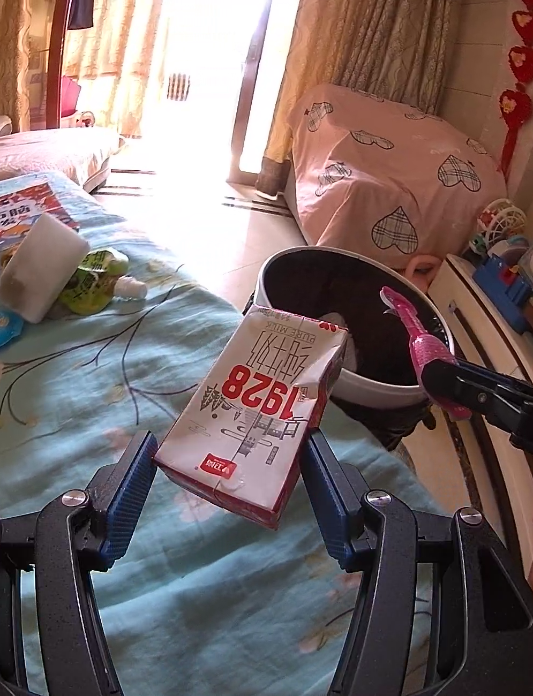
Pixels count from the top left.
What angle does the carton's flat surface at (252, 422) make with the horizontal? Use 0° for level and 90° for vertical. 18 degrees.
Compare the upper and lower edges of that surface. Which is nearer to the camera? The lower edge.
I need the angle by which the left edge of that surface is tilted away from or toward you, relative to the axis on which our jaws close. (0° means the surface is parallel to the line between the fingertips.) Away from me by 11 degrees.
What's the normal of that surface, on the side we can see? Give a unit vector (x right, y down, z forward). (-0.07, -0.62, -0.78)
